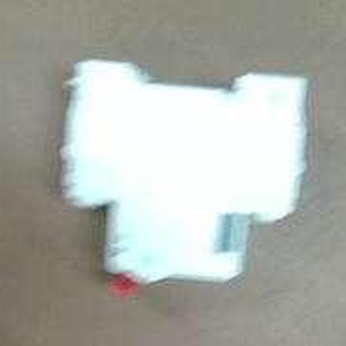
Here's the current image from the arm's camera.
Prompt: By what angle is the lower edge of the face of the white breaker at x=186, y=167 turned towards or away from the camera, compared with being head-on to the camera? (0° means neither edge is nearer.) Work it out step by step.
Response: Normal (right, down, forward): (0.02, -0.07, -1.00)
Result: Towards by 5 degrees

